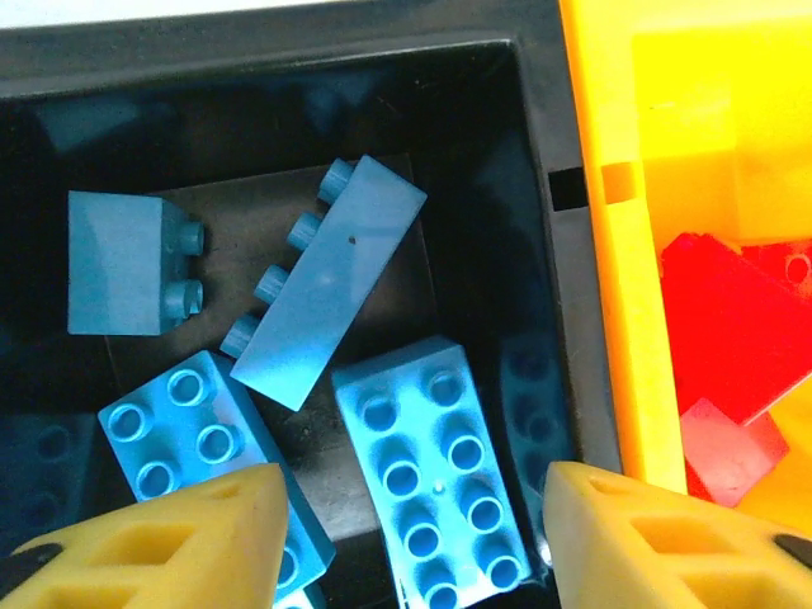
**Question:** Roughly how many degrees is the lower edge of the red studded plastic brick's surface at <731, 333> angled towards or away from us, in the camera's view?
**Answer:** 3 deg away

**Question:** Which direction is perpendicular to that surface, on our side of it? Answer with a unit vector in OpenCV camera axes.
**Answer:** (-0.59, 0.00, -0.80)

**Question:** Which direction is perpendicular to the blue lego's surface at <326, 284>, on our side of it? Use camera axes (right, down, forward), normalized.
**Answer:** (0.23, 0.10, -0.97)

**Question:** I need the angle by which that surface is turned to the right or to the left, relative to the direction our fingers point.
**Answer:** 15 deg right

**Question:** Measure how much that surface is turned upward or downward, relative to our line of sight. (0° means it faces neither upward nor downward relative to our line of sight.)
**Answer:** 3 deg down

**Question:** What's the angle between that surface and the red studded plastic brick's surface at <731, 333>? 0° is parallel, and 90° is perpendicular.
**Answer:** 50 deg

